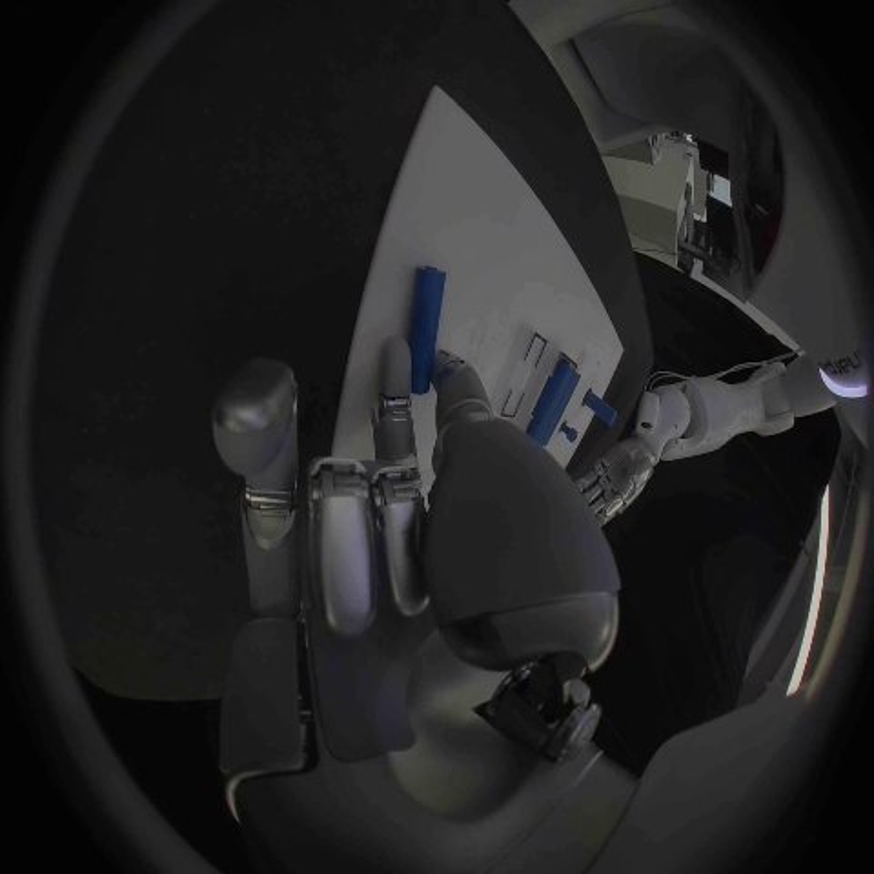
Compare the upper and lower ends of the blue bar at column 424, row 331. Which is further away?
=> Lower
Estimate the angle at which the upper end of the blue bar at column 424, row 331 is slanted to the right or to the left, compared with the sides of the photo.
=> Right by 6°
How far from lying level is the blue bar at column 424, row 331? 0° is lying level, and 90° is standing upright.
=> 5°
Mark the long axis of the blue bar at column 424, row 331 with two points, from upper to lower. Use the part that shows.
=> column 431, row 266 and column 418, row 394
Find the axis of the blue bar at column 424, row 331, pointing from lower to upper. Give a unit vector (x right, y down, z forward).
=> (0.14, -0.75, -0.65)
